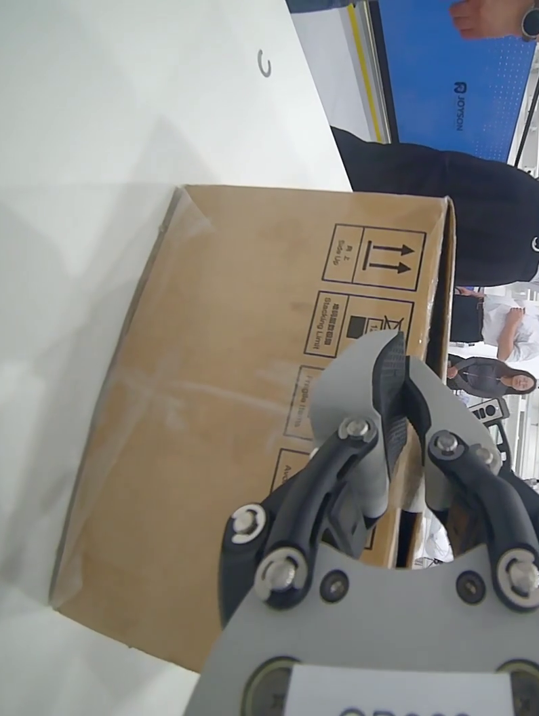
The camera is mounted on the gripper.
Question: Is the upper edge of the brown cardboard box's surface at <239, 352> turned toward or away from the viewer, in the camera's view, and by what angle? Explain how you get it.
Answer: Normal (right, down, forward): (-0.44, -0.28, -0.85)
Result: away from the viewer by 20 deg

